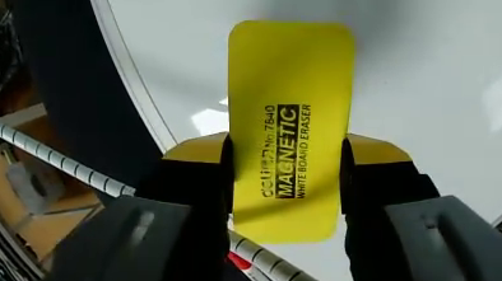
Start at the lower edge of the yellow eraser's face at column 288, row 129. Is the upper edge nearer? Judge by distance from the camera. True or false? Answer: true
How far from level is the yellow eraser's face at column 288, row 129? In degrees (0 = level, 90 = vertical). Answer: 5 degrees
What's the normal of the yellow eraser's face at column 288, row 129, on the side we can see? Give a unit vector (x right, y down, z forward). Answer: (-0.08, 0.36, -0.93)
